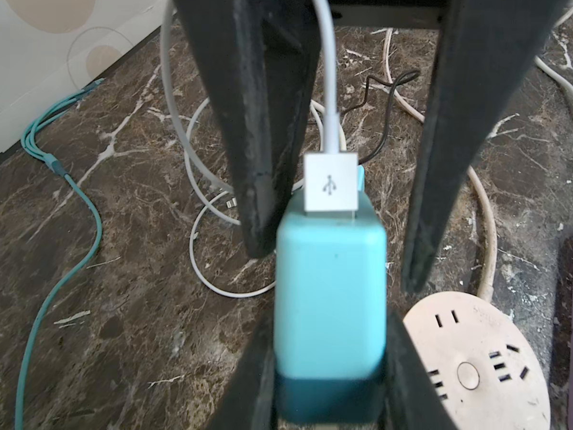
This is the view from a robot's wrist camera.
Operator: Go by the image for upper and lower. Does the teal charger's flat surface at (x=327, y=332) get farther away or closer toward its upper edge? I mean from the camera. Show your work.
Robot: Normal (right, down, forward): x=-0.10, y=0.24, z=-0.97
Result: closer
